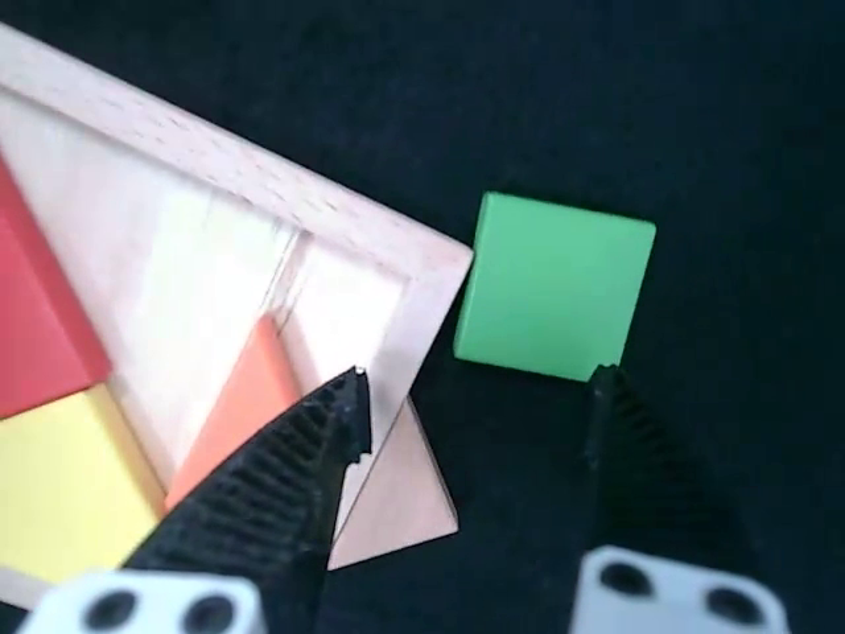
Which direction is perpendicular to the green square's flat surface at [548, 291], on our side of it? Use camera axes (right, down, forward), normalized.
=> [0.01, 0.22, -0.97]
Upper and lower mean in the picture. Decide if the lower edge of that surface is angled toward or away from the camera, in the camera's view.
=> away from the camera
